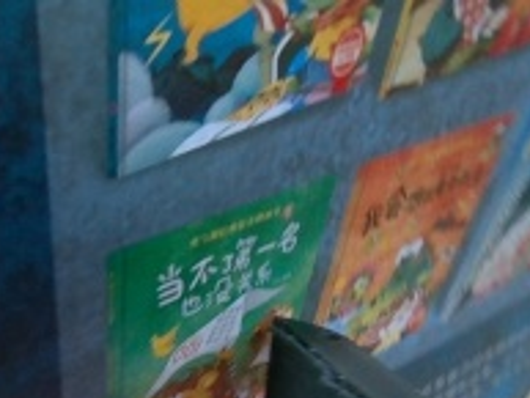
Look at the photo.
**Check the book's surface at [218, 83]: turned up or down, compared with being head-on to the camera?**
Down

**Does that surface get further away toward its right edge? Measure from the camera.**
Yes

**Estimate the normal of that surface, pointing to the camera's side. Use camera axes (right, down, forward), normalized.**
[0.71, 0.35, -0.62]

